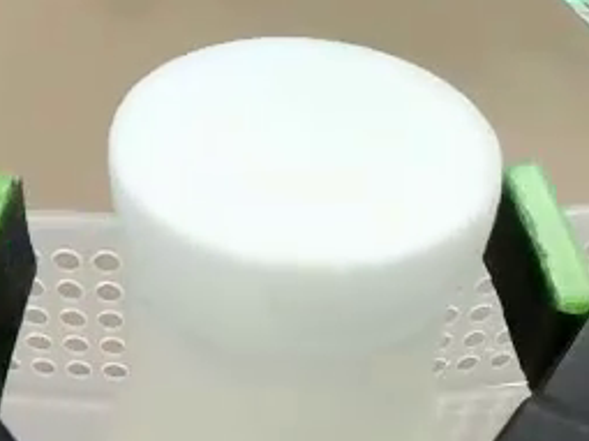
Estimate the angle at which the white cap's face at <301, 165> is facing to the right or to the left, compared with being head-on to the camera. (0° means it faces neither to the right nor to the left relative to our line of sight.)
right by 1 deg
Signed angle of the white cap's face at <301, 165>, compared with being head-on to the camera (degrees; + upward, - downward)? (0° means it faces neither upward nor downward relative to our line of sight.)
53
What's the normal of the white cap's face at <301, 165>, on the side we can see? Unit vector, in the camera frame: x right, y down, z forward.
[0.00, -0.75, -0.66]
